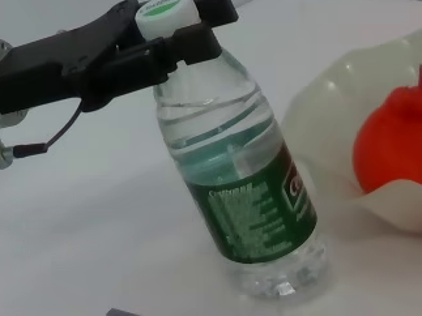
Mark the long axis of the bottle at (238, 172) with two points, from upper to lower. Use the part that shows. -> (184, 61) and (299, 295)
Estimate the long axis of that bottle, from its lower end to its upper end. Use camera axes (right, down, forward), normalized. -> [-0.39, -0.85, -0.35]
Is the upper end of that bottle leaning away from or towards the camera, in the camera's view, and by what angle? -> Towards by 23 degrees.
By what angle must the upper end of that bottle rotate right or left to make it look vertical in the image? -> Turn it right by 26 degrees.
